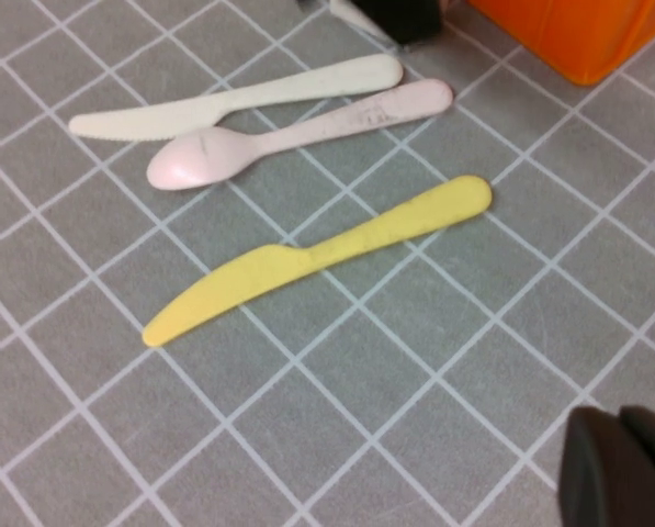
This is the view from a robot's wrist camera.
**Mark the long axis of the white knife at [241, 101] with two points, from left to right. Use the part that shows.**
[73, 139] and [401, 63]

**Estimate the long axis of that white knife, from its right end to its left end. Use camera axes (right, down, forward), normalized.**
x=-0.97, y=0.25, z=-0.06

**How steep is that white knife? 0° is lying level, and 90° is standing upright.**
1°

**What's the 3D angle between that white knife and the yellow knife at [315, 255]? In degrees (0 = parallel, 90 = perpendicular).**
7°

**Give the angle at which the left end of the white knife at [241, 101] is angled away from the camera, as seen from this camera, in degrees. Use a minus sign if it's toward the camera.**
0

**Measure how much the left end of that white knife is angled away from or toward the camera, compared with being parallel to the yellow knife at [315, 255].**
5° away

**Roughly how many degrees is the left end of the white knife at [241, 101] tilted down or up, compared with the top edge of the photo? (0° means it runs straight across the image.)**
13° down

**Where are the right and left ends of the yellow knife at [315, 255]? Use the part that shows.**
[490, 188] and [136, 323]

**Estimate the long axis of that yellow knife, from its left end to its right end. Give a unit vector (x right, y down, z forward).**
x=0.93, y=-0.36, z=0.12

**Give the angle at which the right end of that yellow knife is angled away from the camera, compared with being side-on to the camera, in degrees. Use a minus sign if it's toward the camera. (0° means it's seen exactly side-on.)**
6

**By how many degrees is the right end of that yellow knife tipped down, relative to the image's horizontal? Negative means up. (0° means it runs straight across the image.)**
-21

